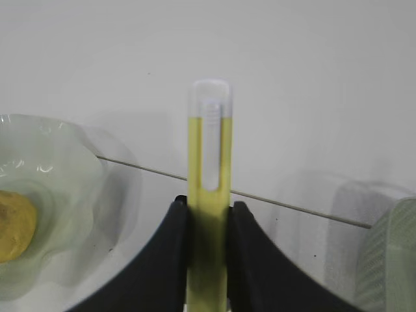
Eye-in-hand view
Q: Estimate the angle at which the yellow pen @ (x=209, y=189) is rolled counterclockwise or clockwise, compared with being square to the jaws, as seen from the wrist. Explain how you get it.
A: Ends: upper (x=209, y=79); lower (x=209, y=311)
Axis, lower to upper (right, down, forward): x=0.00, y=-1.00, z=-0.04
Fingers: x=-0.02, y=-0.45, z=0.89
Result: 0°
